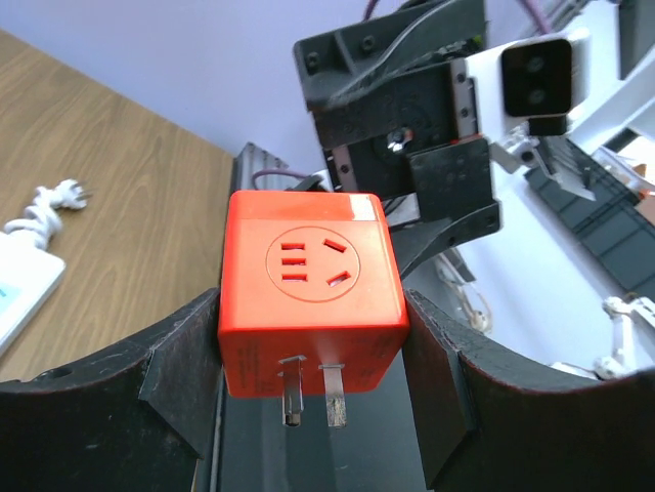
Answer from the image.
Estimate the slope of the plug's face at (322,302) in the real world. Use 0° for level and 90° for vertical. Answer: 31 degrees.
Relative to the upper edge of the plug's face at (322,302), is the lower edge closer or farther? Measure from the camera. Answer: Closer.
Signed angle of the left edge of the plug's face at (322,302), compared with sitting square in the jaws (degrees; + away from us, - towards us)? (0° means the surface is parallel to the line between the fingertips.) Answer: -9
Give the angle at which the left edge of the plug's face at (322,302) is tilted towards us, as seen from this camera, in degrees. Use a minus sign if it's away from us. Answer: 9
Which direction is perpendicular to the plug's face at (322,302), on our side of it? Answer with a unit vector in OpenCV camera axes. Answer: [0.15, -0.61, -0.78]
